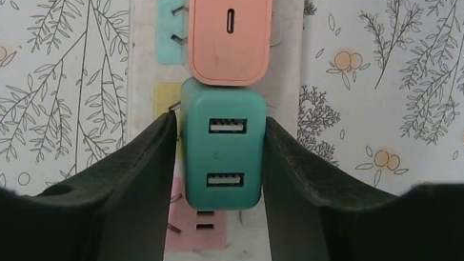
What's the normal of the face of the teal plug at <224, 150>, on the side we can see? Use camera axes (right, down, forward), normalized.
[0.17, 0.23, -0.96]
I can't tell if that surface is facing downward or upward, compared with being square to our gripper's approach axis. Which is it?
Up.
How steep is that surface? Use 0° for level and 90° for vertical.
2 degrees.
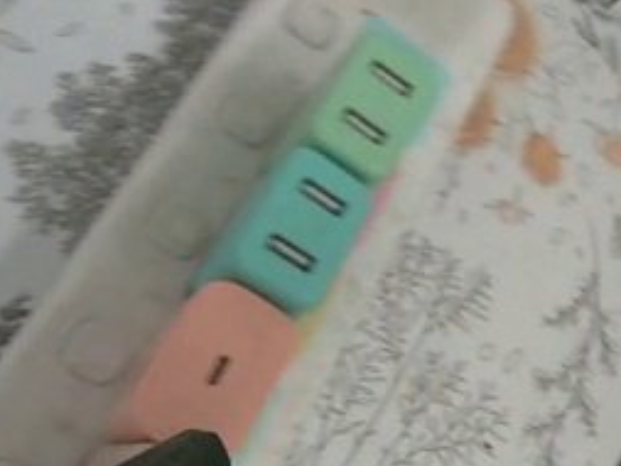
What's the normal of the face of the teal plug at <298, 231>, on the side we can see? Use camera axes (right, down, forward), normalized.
[0.33, -0.30, -0.89]
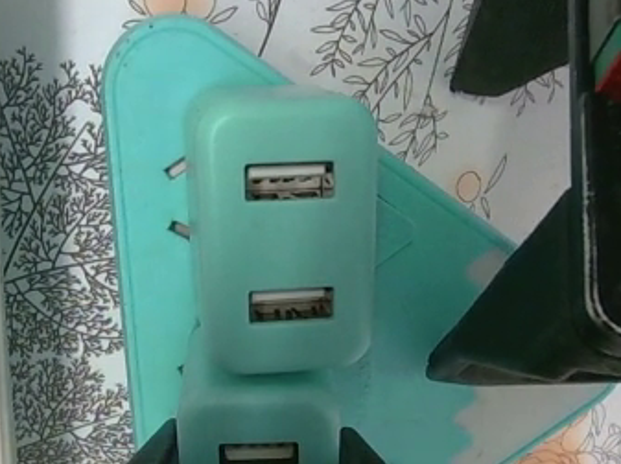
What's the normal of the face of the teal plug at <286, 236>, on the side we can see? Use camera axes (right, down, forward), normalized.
[0.17, 0.24, -0.96]
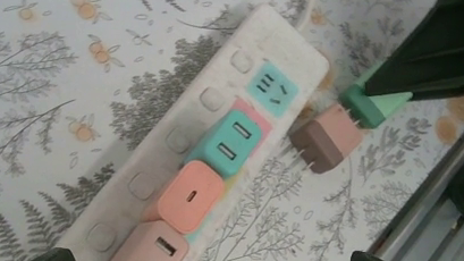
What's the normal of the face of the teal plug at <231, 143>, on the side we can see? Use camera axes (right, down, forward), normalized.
[0.43, -0.32, -0.84]
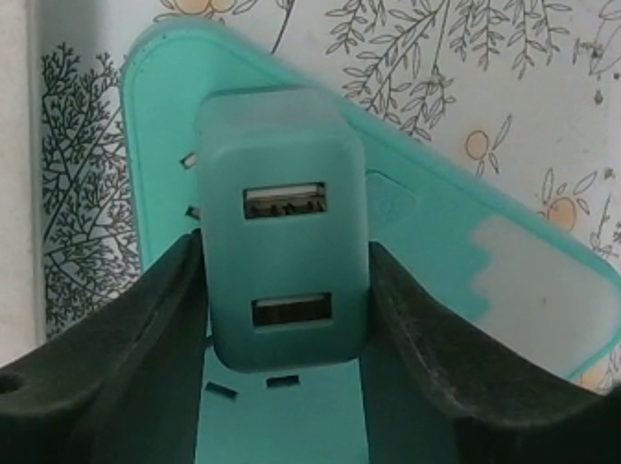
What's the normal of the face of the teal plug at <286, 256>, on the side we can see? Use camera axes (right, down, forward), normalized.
[0.09, 0.34, -0.94]
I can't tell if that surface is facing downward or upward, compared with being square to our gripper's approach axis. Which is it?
Up.
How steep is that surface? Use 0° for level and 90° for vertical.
17 degrees.
